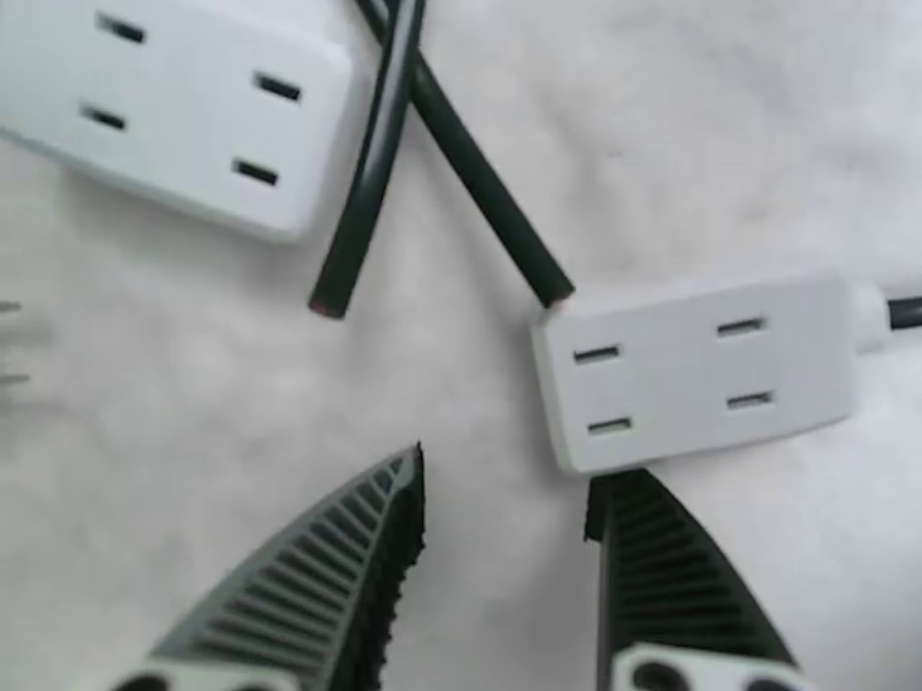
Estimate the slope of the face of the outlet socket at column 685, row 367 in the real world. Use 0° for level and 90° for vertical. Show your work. Normal (right, down, forward): x=-0.02, y=0.33, z=-0.95
Up: x=0.00, y=0.37, z=-0.93
Result: 3 degrees
